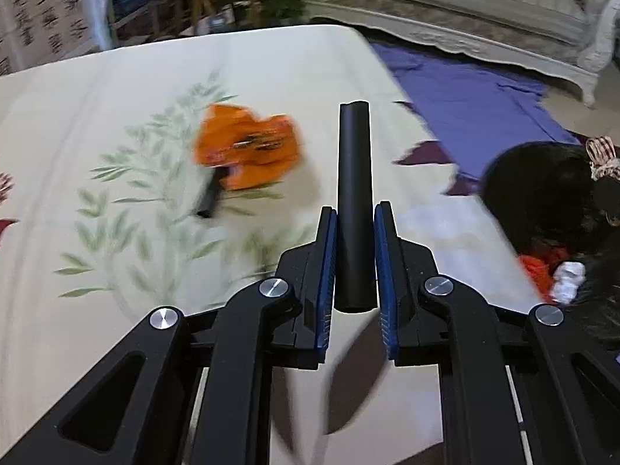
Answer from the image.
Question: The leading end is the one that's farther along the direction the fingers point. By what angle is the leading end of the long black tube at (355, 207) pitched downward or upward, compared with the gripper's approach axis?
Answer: Up by 36°.

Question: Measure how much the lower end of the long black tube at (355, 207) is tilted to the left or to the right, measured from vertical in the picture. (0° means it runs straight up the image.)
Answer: Right by 1°.

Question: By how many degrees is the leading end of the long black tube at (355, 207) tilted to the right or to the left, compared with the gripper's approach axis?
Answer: Left by 1°.

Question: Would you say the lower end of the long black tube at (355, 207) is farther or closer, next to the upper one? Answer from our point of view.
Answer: Closer.

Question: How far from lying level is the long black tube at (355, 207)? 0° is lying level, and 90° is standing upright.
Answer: 12°.

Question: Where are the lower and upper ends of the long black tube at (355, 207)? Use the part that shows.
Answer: (357, 313) and (354, 101)

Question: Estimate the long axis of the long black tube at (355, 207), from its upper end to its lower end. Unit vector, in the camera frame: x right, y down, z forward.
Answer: (-0.05, 0.93, -0.37)

